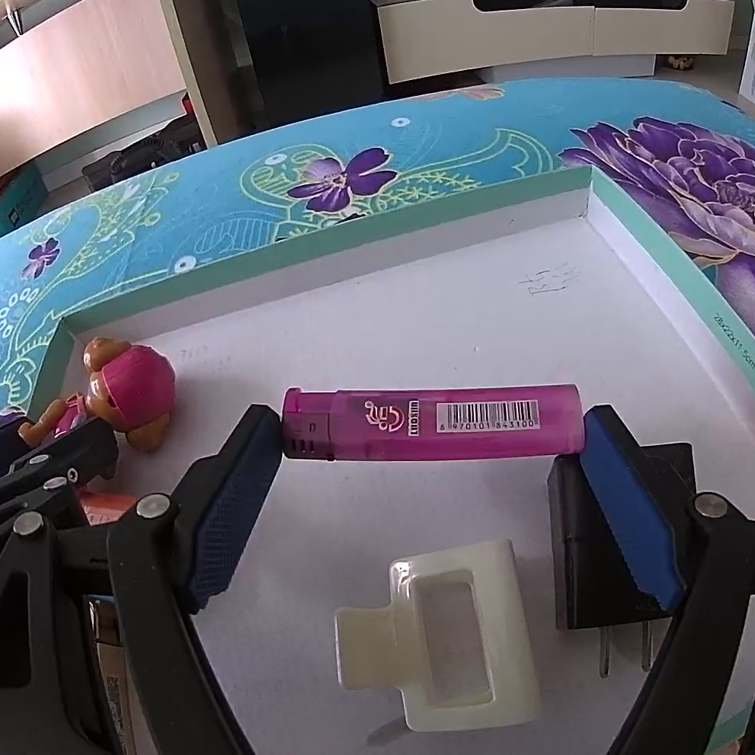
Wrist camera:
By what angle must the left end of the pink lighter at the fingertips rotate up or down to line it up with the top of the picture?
turn it up by 1 deg
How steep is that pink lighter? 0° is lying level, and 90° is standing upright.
4 deg
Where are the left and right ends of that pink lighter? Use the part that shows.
(282,425) and (583,418)
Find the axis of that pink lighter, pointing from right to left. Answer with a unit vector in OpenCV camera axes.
(-0.99, 0.01, 0.13)
